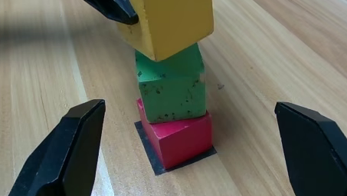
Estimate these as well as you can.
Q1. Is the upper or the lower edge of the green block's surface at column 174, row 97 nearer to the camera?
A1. the upper edge

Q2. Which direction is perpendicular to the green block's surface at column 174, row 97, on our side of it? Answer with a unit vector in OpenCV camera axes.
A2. x=0.13, y=0.71, z=-0.69

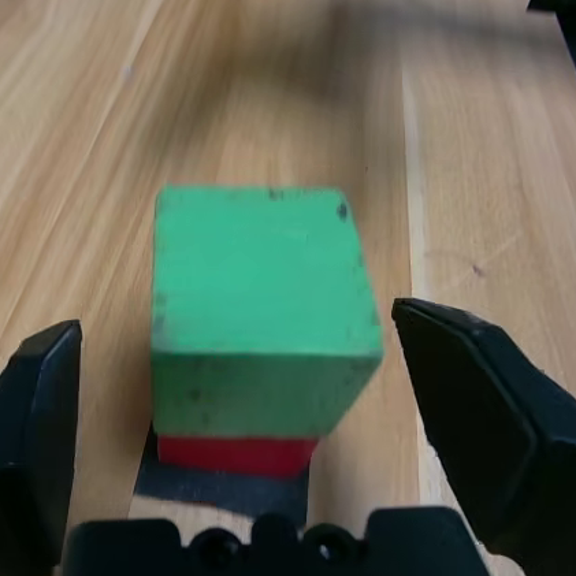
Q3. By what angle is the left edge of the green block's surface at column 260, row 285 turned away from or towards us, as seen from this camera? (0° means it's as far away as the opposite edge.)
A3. towards us by 10 deg

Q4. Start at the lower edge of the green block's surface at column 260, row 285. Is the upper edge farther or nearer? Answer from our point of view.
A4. farther

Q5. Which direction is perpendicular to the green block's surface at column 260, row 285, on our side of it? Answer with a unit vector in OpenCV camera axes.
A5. x=0.18, y=-0.59, z=-0.79

